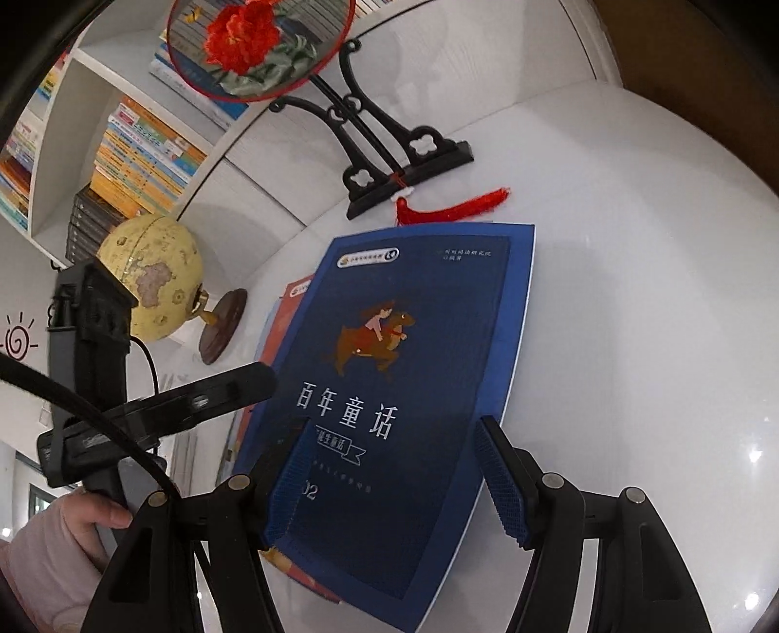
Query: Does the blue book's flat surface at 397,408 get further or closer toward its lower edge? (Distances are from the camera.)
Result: closer
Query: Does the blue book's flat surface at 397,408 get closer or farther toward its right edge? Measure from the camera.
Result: closer
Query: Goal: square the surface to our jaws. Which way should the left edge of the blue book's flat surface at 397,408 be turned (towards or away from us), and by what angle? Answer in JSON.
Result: {"turn": "towards", "degrees": 31}
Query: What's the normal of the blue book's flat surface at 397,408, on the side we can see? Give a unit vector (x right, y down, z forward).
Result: [-0.51, -0.50, -0.70]
